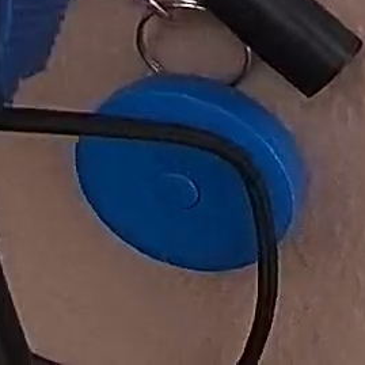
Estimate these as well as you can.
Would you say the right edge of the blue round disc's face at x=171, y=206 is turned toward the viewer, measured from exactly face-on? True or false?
True
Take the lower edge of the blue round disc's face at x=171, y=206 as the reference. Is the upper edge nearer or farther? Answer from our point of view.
Nearer
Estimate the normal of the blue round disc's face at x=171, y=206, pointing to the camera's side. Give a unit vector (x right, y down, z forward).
x=-0.37, y=0.52, z=-0.77
